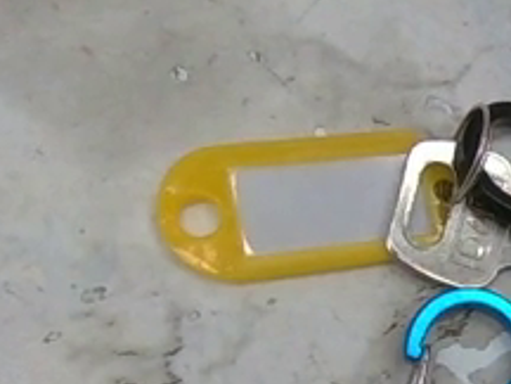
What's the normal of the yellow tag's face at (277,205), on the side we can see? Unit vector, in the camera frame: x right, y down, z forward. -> (-0.07, -0.28, -0.96)
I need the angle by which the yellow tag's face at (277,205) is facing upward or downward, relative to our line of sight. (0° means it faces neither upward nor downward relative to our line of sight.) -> 16° up
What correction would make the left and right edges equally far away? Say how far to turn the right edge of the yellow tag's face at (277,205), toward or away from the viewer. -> Turn it 3° away from the viewer
